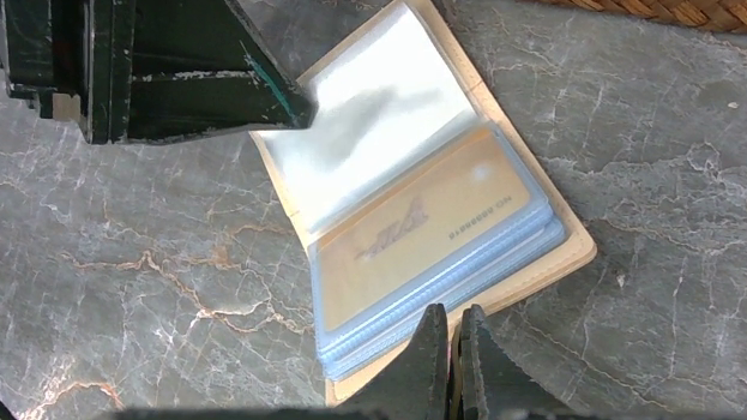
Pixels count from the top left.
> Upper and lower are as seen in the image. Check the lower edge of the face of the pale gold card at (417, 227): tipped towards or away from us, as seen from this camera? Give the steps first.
Normal (right, down, forward): (-0.60, -0.56, -0.57)
Result: Towards.
